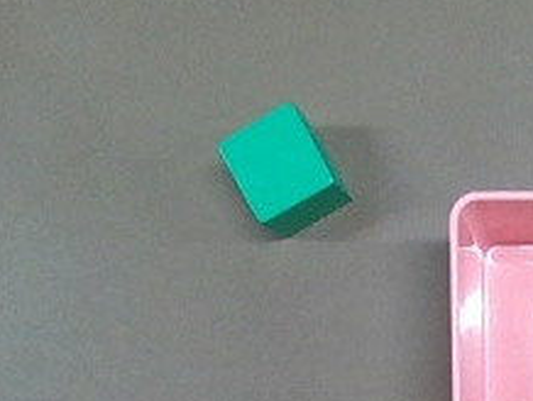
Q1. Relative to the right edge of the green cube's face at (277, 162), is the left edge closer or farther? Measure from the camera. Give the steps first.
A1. Normal (right, down, forward): x=-0.29, y=-0.10, z=-0.95
Result: farther

